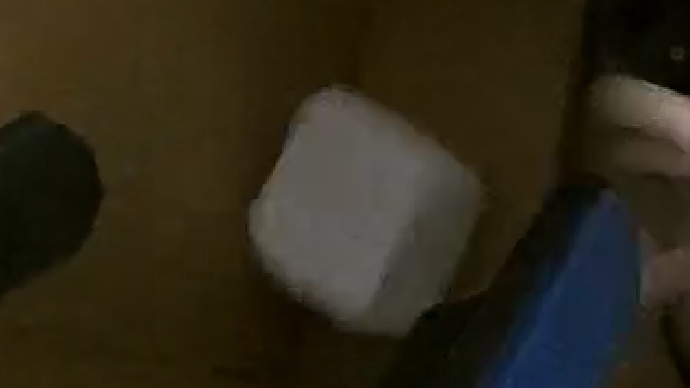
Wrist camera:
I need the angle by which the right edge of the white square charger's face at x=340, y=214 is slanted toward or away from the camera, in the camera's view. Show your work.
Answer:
Normal (right, down, forward): [-0.55, -0.20, -0.81]
Result: 34 degrees toward the camera
